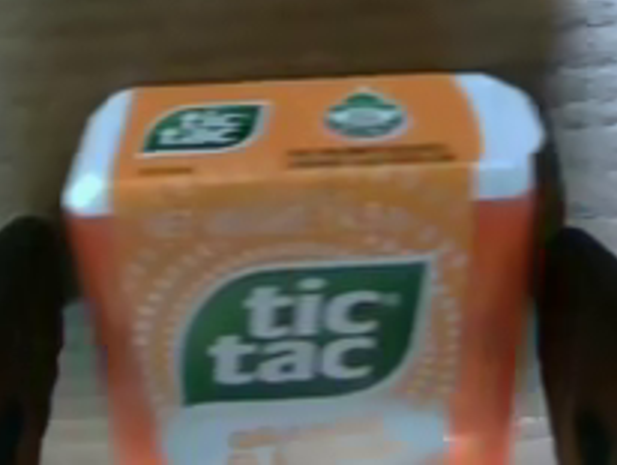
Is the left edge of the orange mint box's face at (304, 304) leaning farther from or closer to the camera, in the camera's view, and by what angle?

2 degrees closer.

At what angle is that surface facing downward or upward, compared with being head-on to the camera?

40 degrees down.

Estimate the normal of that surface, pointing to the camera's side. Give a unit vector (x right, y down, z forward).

(0.03, 0.59, -0.81)

